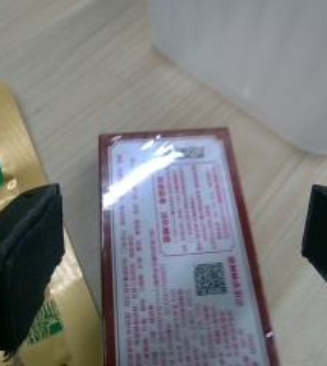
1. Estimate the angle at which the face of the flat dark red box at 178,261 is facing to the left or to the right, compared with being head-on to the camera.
5 deg right
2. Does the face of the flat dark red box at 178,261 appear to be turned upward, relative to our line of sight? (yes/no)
yes
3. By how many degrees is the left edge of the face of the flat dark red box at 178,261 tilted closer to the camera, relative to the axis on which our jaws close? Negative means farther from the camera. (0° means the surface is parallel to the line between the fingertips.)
2
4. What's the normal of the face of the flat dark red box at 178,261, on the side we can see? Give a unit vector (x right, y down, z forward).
[0.05, -0.42, -0.91]
